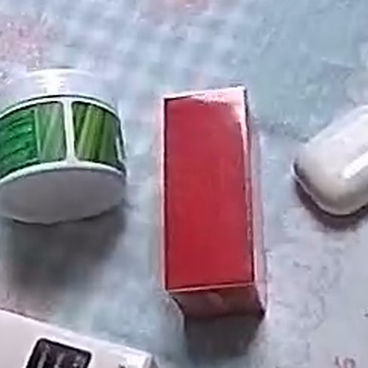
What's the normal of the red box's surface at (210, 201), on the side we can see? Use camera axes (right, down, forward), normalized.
x=-0.22, y=-0.43, z=-0.88
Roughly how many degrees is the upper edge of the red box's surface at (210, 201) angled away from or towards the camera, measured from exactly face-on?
25° away
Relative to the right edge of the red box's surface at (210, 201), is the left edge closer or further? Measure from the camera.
further
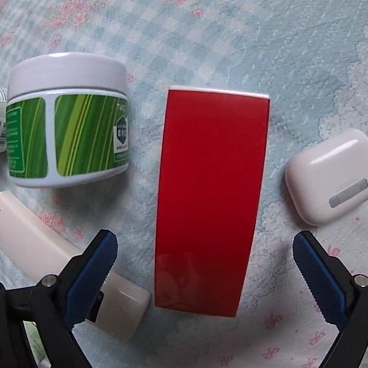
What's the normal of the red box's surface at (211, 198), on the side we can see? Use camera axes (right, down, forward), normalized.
x=-0.16, y=0.14, z=-0.98
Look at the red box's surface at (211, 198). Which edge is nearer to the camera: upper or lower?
upper
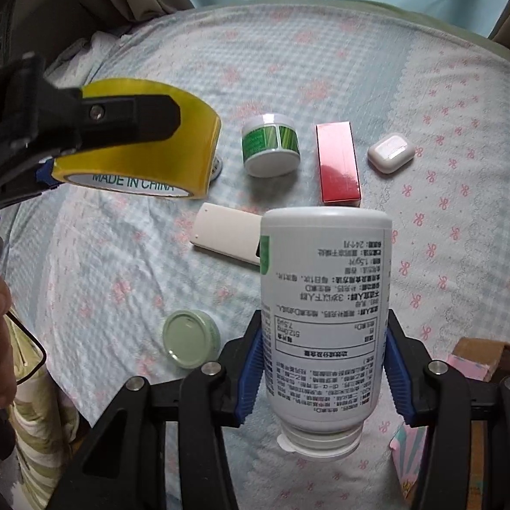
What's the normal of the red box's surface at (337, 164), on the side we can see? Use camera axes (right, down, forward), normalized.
x=-0.34, y=-0.16, z=-0.93
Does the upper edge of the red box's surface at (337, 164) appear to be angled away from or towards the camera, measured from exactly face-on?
away
